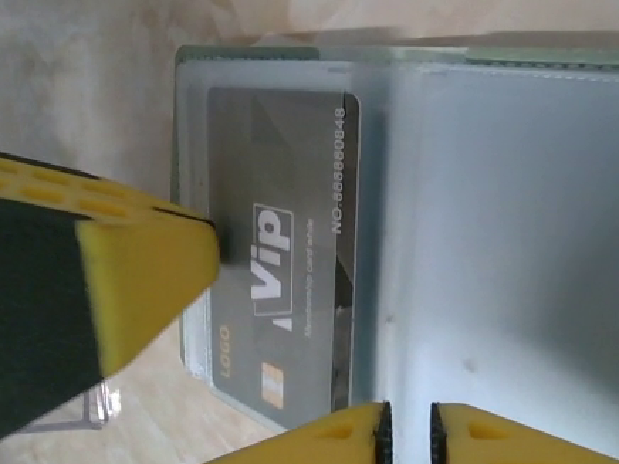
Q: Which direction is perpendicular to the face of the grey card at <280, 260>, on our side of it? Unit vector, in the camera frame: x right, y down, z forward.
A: x=-0.71, y=0.17, z=-0.68
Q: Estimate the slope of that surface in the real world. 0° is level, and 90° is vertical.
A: 1 degree
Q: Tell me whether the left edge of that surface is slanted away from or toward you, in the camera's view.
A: Away
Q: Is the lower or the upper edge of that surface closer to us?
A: Upper
